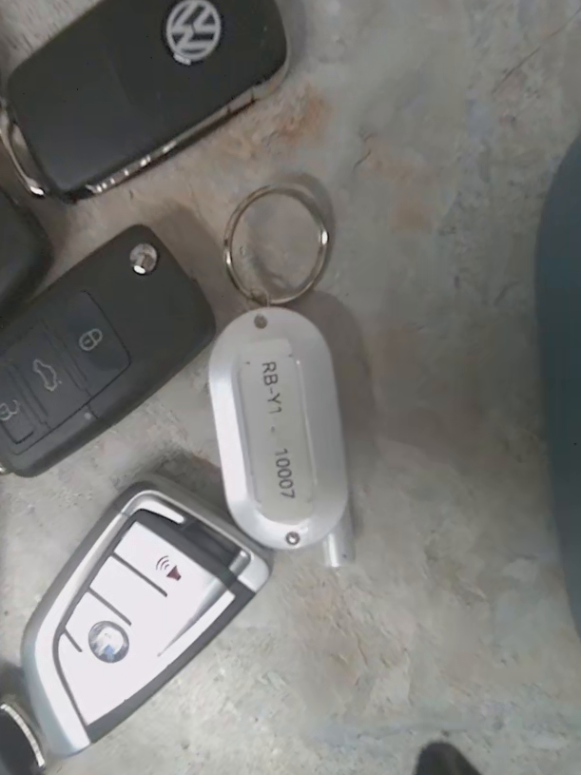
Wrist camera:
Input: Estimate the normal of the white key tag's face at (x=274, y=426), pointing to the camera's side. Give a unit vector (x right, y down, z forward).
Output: (0.02, 0.02, -1.00)
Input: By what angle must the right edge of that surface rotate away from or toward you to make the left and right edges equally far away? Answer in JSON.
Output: {"turn": "none", "degrees": 0}
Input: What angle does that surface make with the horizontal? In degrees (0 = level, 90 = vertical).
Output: 4 degrees
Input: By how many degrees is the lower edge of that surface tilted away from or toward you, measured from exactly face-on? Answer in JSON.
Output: {"direction": "away", "degrees": 4}
